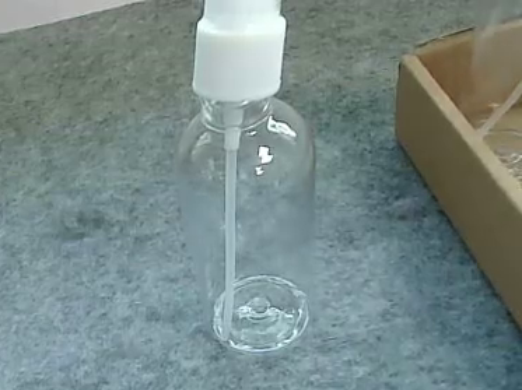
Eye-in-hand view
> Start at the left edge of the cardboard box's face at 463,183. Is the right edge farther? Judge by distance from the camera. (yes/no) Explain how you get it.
Normal (right, down, forward): [-0.97, 0.21, -0.15]
Result: no
